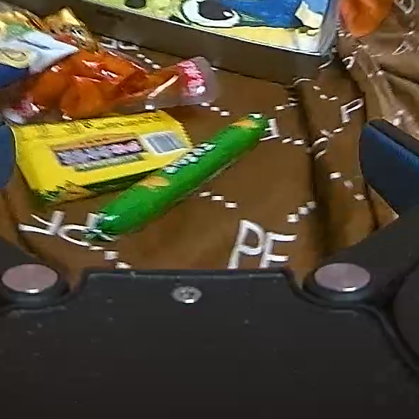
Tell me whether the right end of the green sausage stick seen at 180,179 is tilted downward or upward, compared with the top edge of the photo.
upward

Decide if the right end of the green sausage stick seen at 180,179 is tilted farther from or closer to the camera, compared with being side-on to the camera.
farther from the camera

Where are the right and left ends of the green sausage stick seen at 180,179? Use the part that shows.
268,116 and 90,238

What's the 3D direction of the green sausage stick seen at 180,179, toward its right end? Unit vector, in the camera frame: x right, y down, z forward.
(0.60, -0.49, 0.63)

